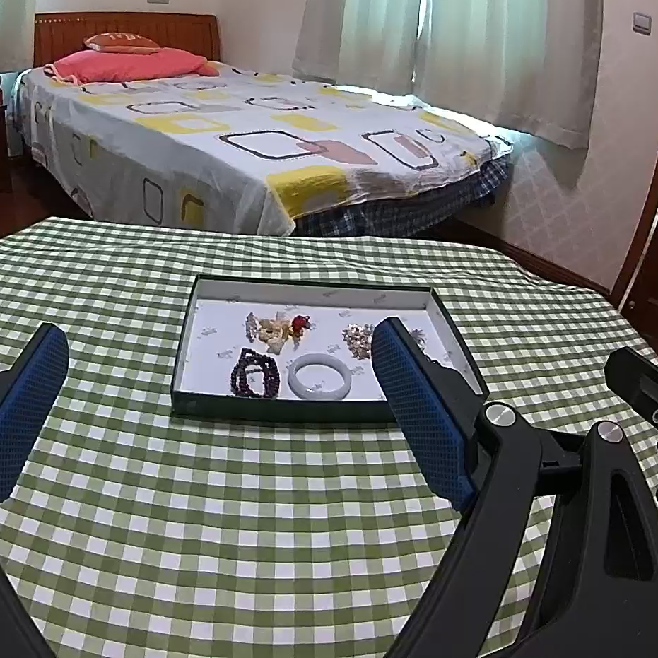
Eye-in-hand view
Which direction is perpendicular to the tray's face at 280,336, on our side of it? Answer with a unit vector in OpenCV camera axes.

[0.18, -0.78, -0.61]

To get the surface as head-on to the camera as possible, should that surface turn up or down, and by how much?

turn it 50 degrees down

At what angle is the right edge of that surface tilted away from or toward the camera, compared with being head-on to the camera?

11 degrees away

